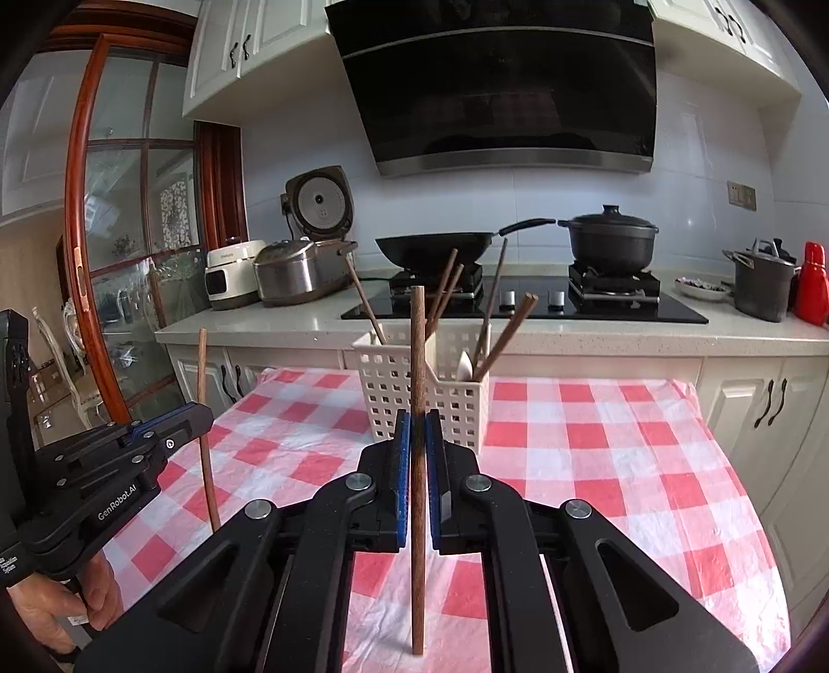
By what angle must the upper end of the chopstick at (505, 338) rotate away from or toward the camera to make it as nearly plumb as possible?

turn it away from the camera by 29°

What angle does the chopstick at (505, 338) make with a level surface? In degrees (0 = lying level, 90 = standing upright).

53°

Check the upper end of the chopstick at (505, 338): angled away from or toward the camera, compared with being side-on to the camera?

toward

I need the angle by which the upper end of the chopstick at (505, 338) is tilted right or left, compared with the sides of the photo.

right by 34°

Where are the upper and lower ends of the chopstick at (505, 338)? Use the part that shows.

(534, 293) and (475, 381)

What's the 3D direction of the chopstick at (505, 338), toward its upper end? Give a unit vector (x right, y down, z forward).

[0.19, -0.60, -0.78]

